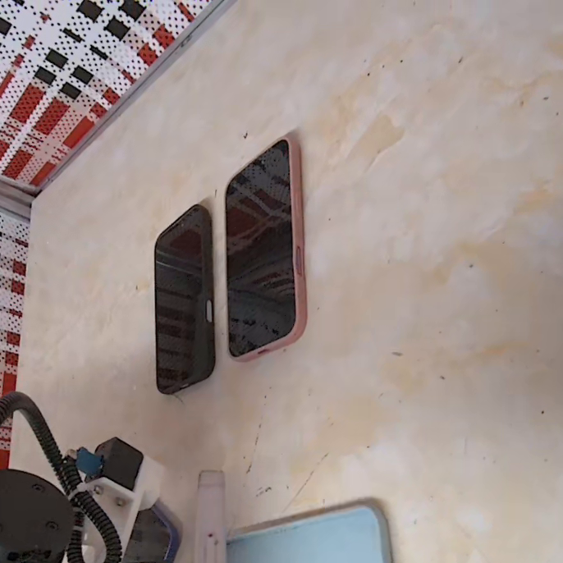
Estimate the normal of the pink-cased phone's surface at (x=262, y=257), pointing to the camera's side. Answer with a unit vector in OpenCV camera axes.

x=-0.67, y=-0.31, z=-0.67

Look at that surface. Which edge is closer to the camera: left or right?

Right.

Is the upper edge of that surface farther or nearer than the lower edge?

Farther.

